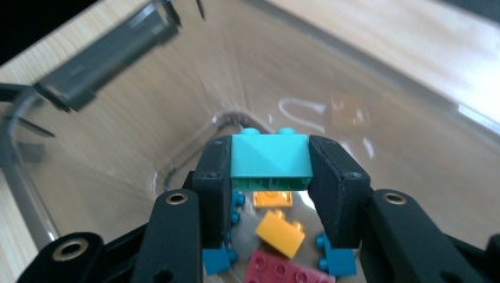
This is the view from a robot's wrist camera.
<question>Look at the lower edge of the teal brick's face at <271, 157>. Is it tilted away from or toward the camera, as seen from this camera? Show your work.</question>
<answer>Normal (right, down, forward): (0.05, -0.57, -0.82)
Result: toward</answer>
